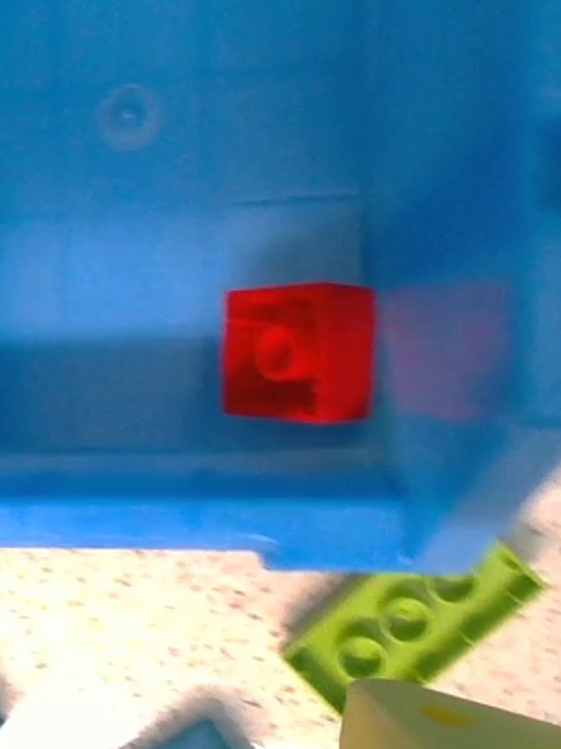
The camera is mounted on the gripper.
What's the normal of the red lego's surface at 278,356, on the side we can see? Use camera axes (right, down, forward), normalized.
(-0.48, -0.04, -0.88)
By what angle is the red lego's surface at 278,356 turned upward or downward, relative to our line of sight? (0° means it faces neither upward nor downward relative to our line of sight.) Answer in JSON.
{"direction": "up", "degrees": 4}
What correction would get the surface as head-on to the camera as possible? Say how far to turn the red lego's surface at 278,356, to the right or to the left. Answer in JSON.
{"turn": "right", "degrees": 29}
